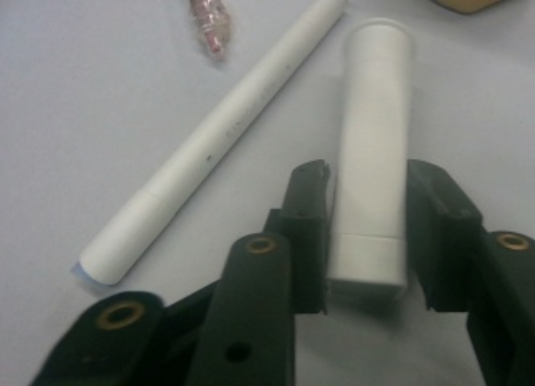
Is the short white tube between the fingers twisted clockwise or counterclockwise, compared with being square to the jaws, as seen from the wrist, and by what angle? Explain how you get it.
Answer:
Ends: upper 379,20; lower 367,305
Axis, lower to upper (right, down, forward): [0.15, -0.92, 0.36]
Fingers: [0.19, -0.31, 0.93]
Result: 5 deg CW.
